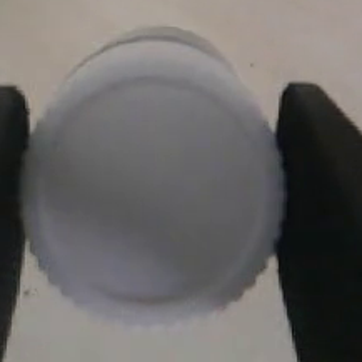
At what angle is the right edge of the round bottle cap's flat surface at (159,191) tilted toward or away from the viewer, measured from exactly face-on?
0 deg
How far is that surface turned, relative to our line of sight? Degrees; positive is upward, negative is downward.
-23
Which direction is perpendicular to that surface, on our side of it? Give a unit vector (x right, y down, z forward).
x=0.03, y=0.38, z=-0.93
